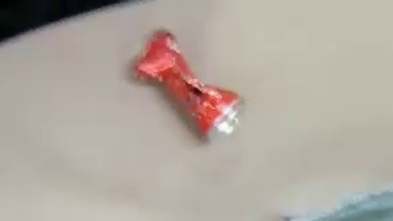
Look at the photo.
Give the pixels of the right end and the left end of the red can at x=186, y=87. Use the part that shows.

x=232, y=131 and x=141, y=44

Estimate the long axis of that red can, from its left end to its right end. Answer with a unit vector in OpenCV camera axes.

[0.68, 0.67, -0.32]

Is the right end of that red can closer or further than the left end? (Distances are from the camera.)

closer

